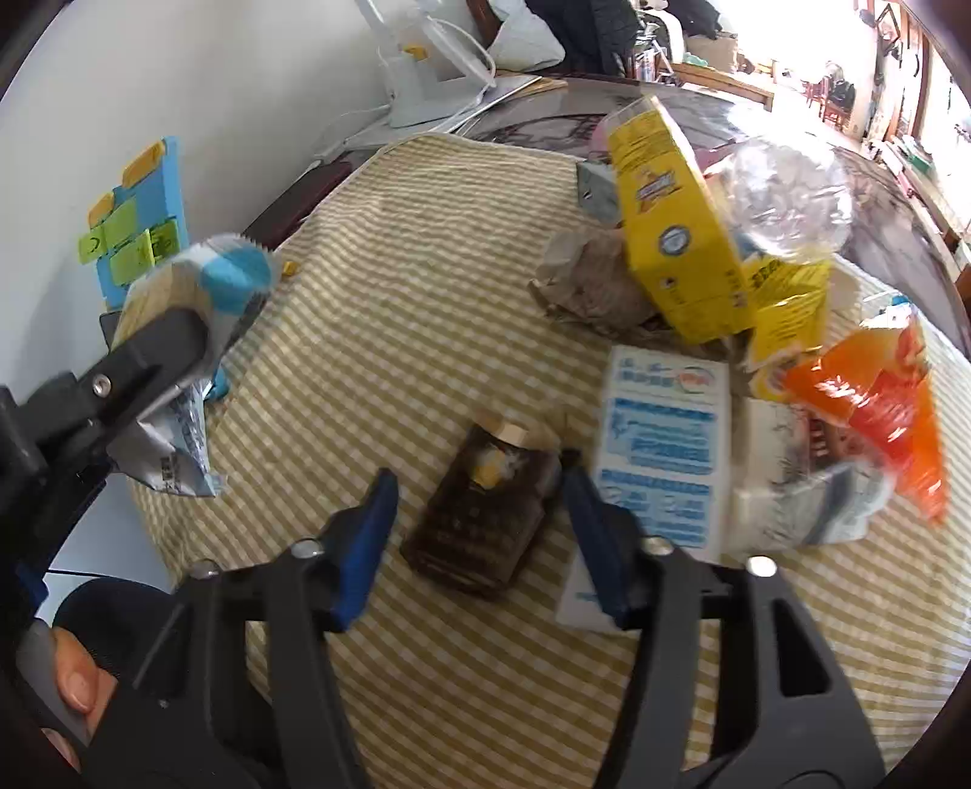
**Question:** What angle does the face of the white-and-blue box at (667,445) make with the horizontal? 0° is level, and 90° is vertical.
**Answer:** 5 degrees

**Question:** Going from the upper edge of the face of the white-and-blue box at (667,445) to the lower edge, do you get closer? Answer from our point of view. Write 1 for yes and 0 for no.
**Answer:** 1

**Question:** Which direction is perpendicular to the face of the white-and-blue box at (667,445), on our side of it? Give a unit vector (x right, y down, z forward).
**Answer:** x=-0.24, y=-0.48, z=-0.84

